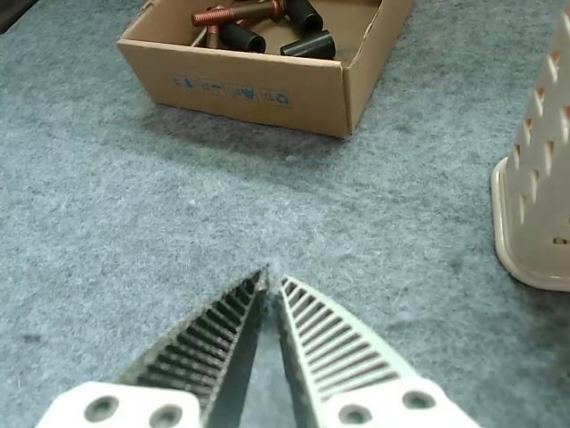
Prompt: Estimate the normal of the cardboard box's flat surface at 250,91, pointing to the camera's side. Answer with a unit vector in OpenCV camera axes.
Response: x=-0.40, y=0.82, z=-0.41

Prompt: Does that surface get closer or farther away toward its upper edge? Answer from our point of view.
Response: Closer.

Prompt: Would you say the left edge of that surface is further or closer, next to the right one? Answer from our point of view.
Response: Further.

